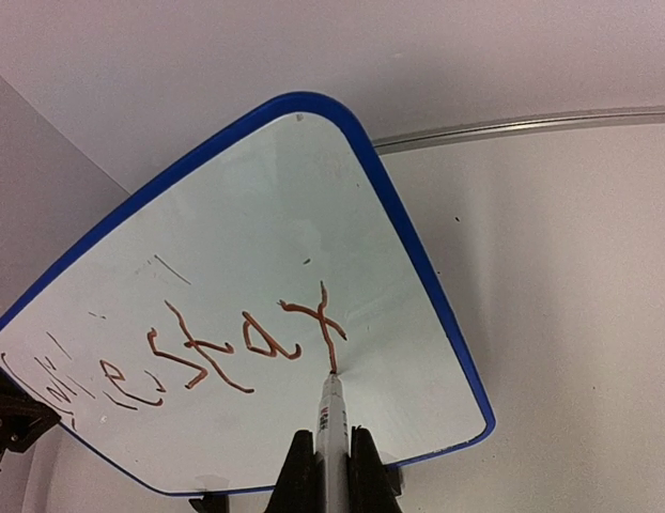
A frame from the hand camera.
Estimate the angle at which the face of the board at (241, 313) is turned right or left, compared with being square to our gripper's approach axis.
Left by 3 degrees.
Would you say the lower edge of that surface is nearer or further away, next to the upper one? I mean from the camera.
Further away.
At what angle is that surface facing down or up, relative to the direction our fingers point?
Down by 6 degrees.
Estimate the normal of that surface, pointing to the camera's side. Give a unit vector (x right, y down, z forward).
[-0.05, 0.53, -0.85]
